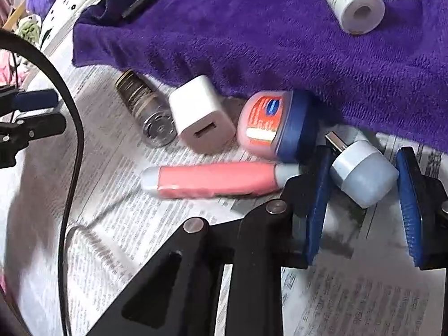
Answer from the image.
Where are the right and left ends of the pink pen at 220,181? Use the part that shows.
300,173 and 141,183
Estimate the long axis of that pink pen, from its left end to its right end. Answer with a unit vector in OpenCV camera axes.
x=0.92, y=-0.10, z=-0.39
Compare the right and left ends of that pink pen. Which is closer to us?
the right end
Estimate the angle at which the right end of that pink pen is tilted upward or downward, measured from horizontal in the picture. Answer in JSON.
{"direction": "up", "degrees": 4}
